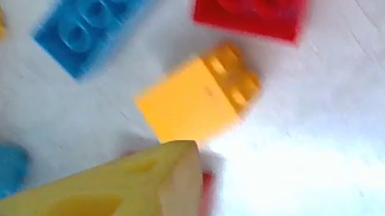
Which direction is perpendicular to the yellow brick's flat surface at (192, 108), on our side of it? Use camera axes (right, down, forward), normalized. x=-0.39, y=0.35, z=-0.85
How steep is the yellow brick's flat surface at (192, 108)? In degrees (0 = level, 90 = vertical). 1 degree
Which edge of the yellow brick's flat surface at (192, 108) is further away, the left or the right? Left
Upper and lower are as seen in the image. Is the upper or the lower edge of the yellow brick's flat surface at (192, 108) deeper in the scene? Lower
